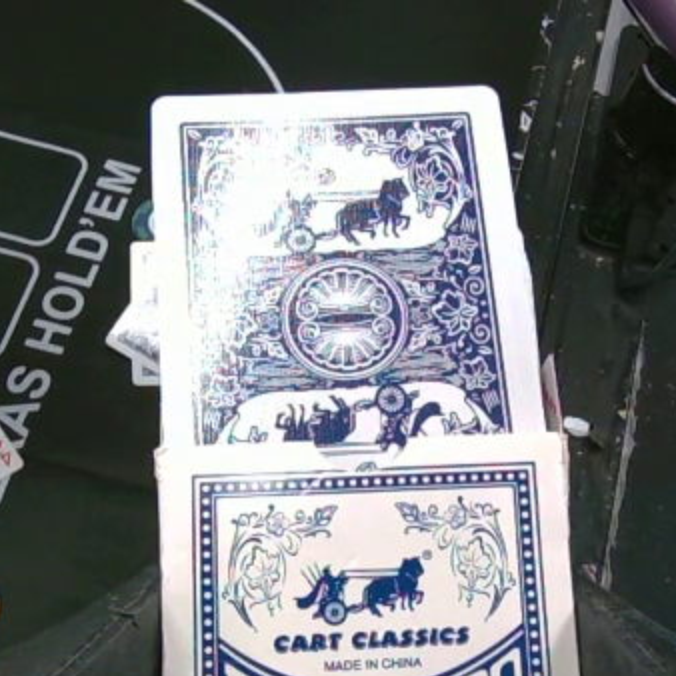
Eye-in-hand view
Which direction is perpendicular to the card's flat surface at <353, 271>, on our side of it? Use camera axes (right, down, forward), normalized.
[0.00, -0.40, -0.92]
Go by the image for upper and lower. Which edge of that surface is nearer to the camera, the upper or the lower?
The lower edge.
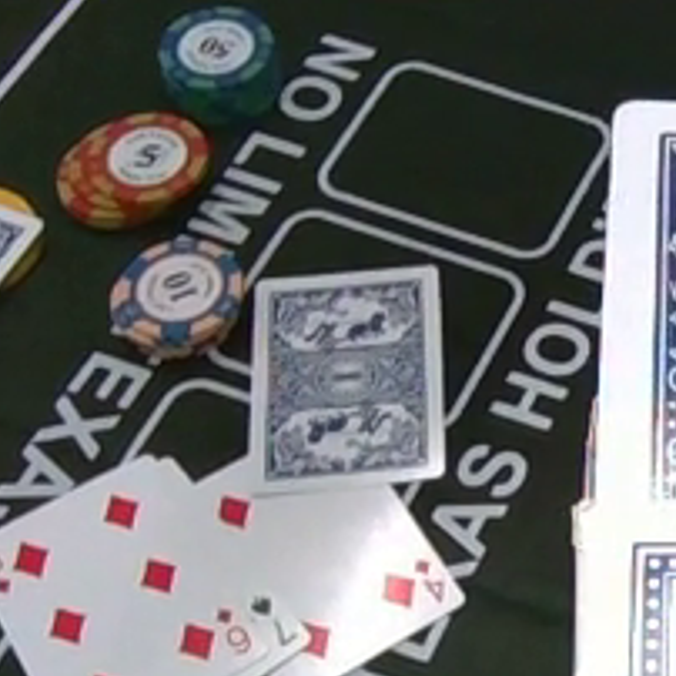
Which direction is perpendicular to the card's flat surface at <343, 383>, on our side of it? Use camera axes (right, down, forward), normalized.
[-0.26, -0.55, -0.79]
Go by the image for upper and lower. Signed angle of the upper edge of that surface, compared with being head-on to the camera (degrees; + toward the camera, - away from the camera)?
-33
